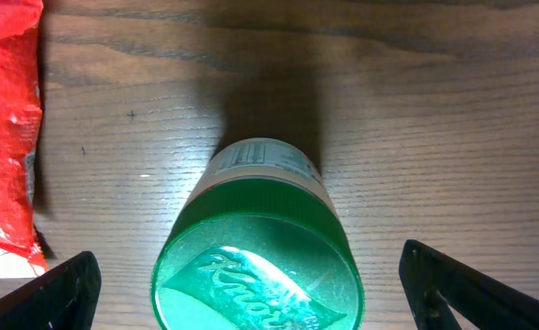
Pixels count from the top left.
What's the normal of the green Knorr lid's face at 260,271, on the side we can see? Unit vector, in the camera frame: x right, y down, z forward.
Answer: [0.01, 0.25, -0.97]
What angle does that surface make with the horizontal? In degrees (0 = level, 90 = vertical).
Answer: 5 degrees
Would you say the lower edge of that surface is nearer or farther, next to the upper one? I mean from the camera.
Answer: Farther
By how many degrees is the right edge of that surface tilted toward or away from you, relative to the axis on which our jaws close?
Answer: Toward me by 4 degrees
